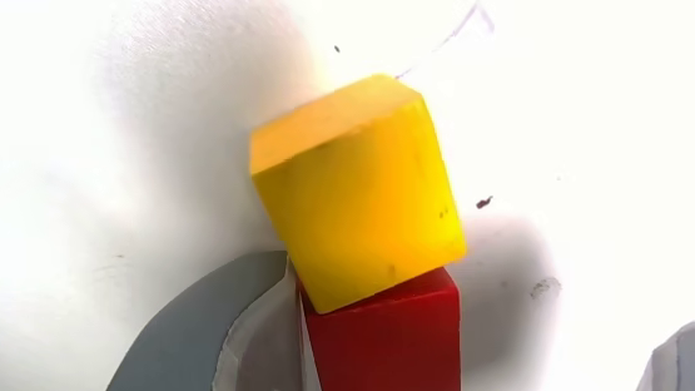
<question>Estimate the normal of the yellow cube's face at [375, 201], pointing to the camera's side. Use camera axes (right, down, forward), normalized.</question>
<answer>x=0.16, y=0.24, z=-0.96</answer>
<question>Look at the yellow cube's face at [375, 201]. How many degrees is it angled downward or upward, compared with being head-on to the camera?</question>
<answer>Downward by 15 deg.</answer>
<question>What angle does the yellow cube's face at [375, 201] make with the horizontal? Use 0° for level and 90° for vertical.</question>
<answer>6 deg.</answer>
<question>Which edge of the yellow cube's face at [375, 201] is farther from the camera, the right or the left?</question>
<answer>The right edge.</answer>
